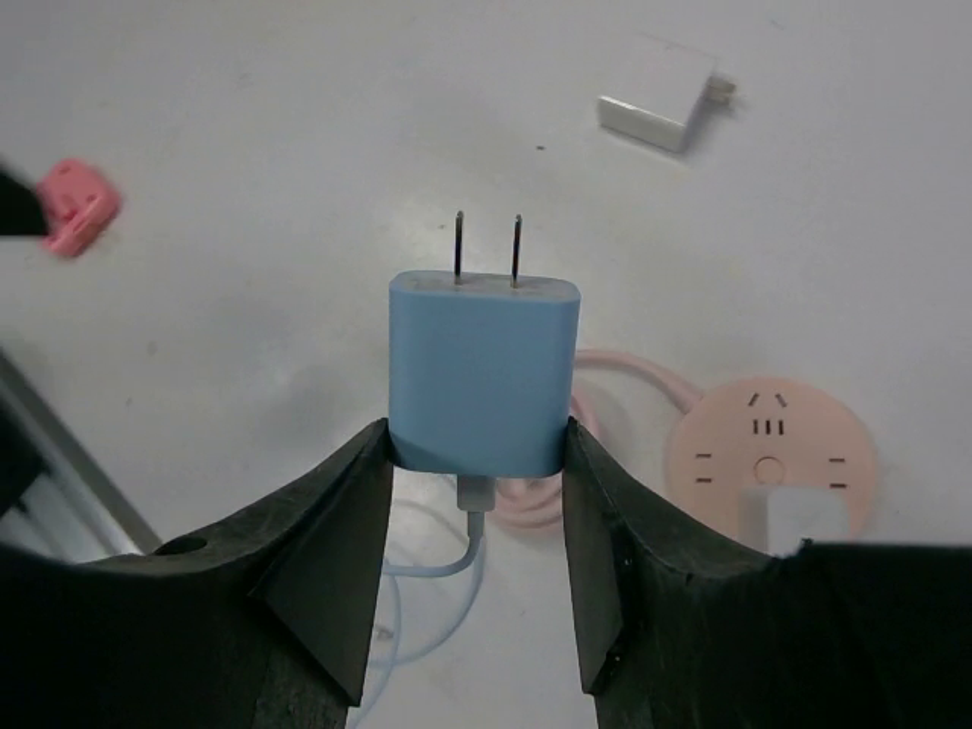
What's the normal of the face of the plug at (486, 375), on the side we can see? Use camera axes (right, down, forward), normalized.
(0.03, 0.25, -0.97)

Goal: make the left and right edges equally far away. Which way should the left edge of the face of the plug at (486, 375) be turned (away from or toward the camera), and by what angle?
turn it 2° away from the camera

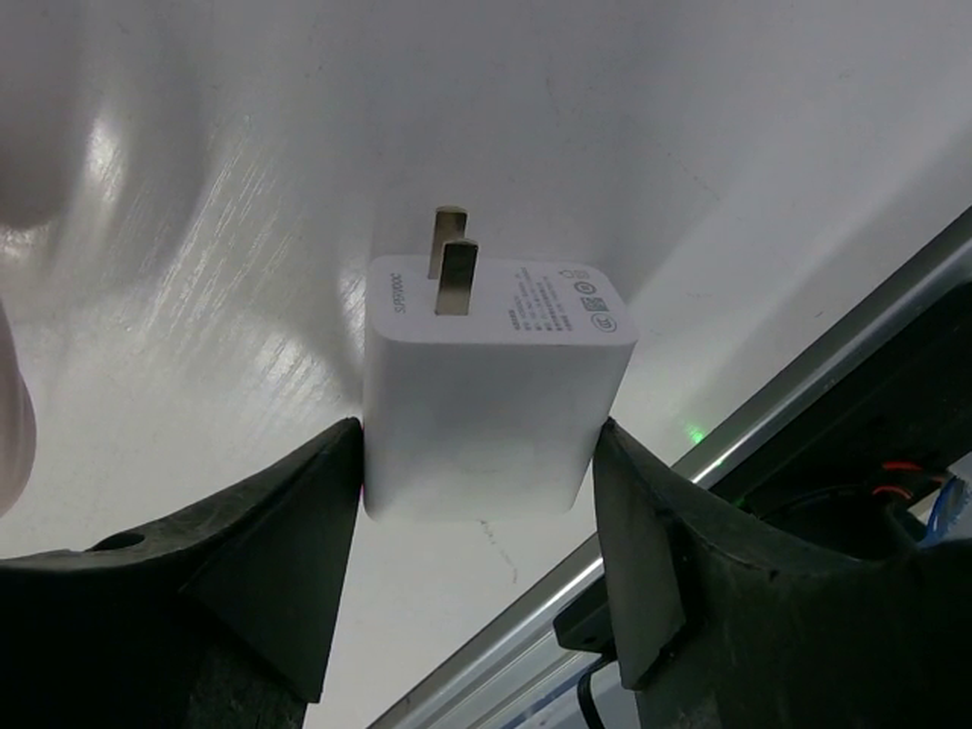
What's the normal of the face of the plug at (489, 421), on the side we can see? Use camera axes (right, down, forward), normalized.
(0.14, 0.61, -0.78)

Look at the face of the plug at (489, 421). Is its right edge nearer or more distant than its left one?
more distant

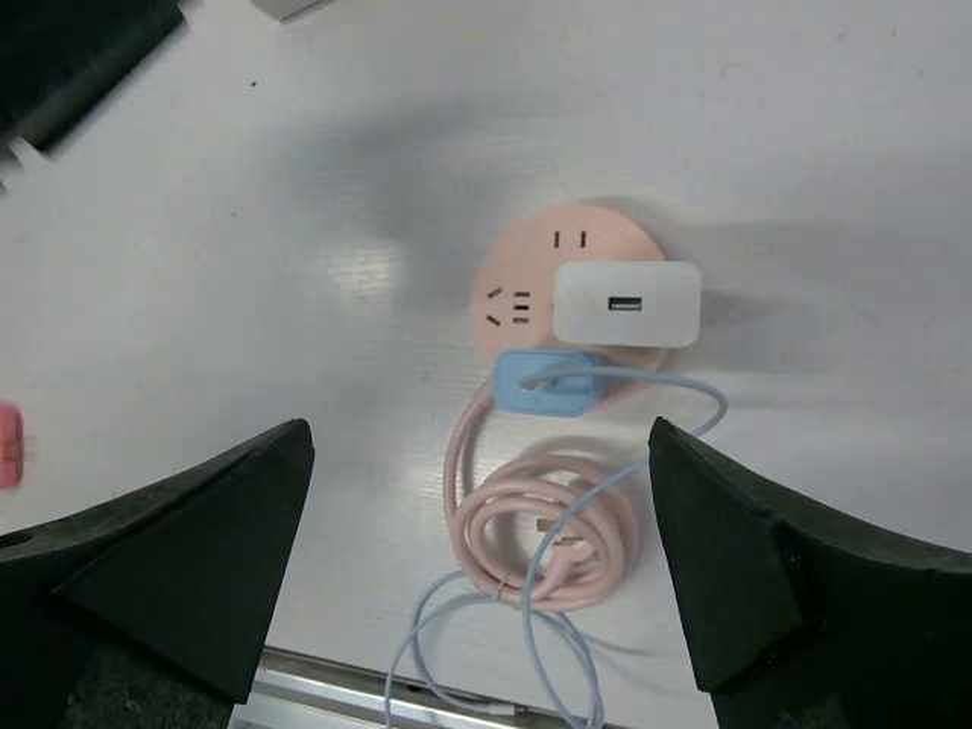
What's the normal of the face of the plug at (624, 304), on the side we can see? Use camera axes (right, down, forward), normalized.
(-0.32, 0.04, -0.95)

